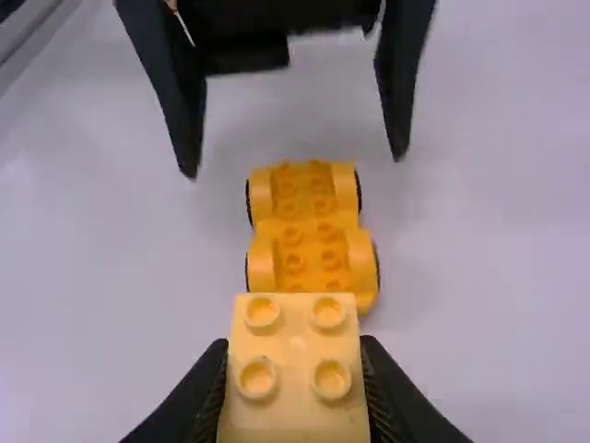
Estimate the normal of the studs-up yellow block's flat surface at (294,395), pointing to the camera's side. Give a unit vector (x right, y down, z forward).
(-0.03, -0.67, -0.75)
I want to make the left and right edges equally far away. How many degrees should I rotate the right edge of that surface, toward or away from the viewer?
turn it away from the viewer by 2 deg
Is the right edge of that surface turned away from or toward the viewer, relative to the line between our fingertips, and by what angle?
toward the viewer by 1 deg
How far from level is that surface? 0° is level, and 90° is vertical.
4 deg
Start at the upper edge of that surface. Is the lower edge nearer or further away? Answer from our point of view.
nearer
